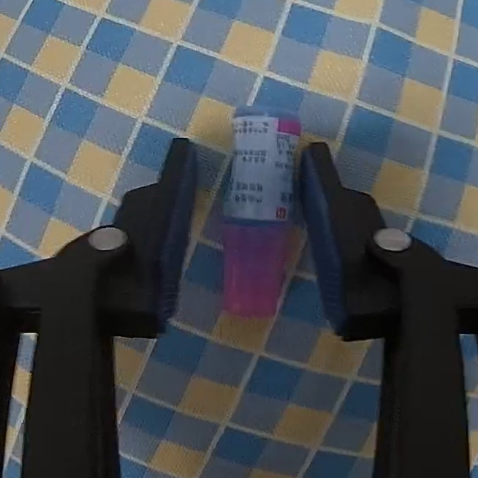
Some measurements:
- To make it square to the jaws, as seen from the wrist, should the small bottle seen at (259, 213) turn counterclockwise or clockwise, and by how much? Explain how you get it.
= Ends: upper (266, 108); lower (250, 317)
Axis, lower to upper (right, down, forward): [0.08, -0.97, -0.21]
Fingers: [0.01, -0.65, 0.76]
Result: Turn it 5 degrees counterclockwise.
